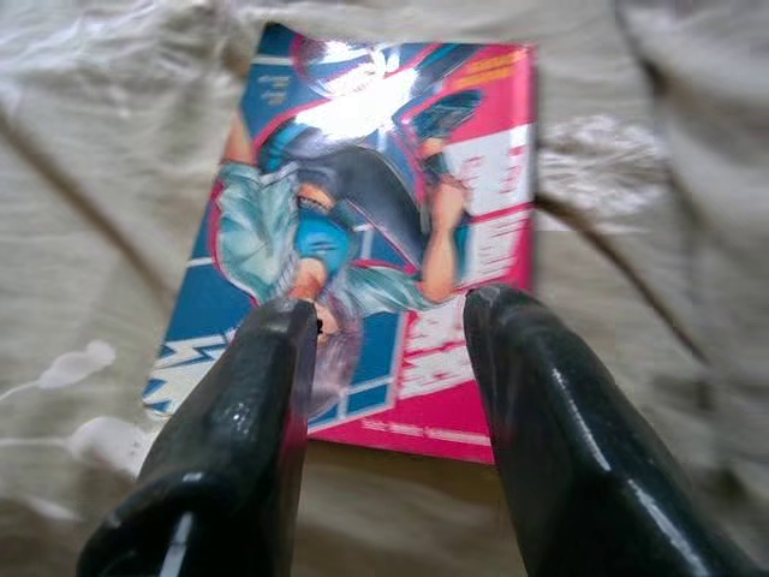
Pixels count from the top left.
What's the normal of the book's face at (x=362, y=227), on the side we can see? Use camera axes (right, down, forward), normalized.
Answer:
x=-0.11, y=-0.37, z=-0.92
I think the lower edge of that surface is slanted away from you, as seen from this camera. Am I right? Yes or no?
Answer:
No.
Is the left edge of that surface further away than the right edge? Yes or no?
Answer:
Yes.
